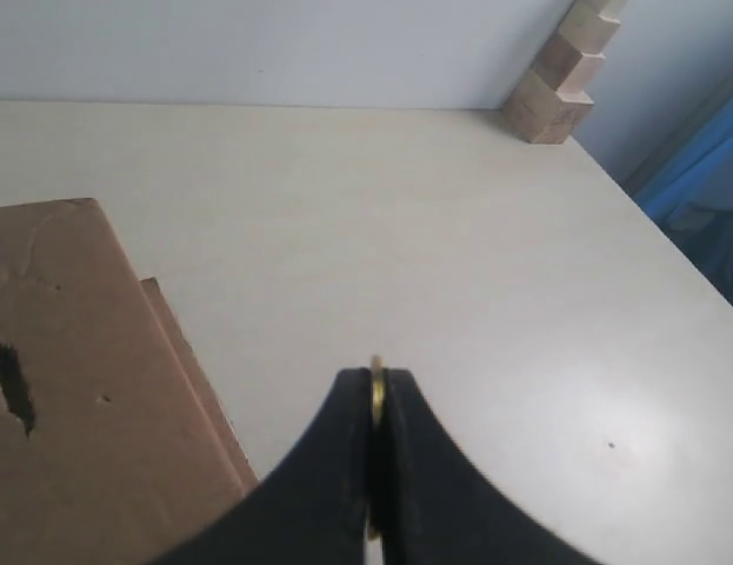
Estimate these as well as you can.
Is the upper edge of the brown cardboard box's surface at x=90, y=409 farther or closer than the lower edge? farther
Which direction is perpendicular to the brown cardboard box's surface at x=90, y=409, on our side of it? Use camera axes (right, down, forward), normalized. [0.39, -0.61, -0.68]
